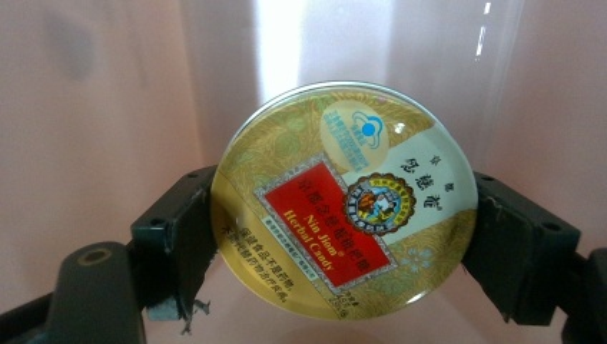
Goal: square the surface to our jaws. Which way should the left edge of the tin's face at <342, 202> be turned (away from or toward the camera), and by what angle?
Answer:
turn it 3° toward the camera
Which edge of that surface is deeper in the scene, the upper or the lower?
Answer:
the lower edge
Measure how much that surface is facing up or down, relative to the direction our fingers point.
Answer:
1° down
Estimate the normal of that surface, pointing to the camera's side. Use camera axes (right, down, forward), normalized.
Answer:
x=-0.05, y=0.32, z=-0.94
